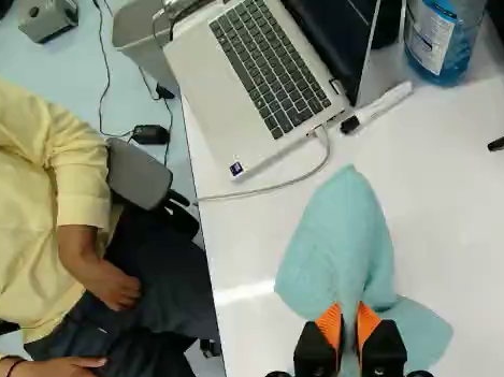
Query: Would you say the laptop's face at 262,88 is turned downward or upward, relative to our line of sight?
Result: Up.
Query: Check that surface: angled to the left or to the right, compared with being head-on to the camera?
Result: Left.
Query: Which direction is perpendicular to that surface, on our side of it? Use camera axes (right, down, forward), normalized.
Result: (-0.45, -0.39, -0.80)
